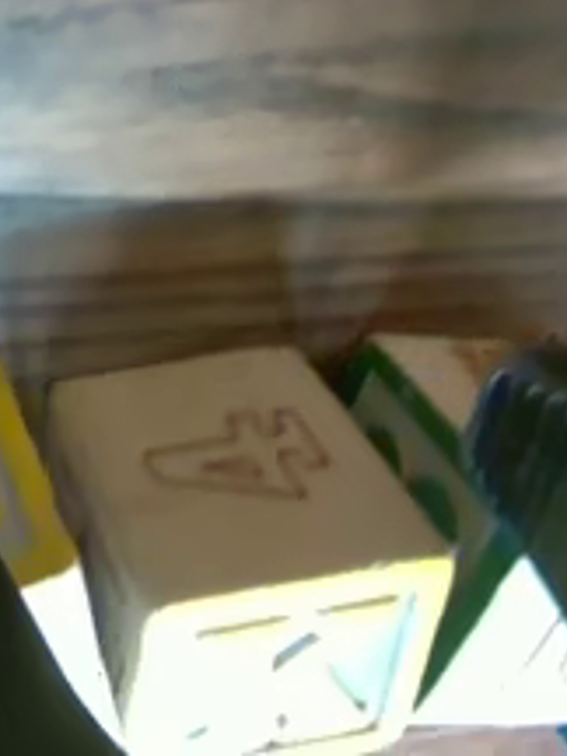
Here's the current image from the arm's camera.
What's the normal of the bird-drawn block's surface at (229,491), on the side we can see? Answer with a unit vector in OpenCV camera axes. (0.16, -0.71, -0.69)
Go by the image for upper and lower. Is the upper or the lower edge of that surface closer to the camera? The lower edge.
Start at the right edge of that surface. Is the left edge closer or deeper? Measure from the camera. Closer.
